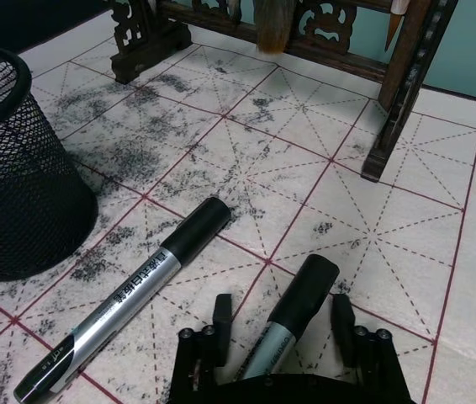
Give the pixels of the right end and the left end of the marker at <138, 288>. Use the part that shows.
<224, 204> and <20, 403>
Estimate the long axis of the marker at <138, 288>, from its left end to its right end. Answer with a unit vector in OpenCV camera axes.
[0.62, -0.62, 0.48]
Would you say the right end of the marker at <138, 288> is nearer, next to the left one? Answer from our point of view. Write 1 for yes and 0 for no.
0
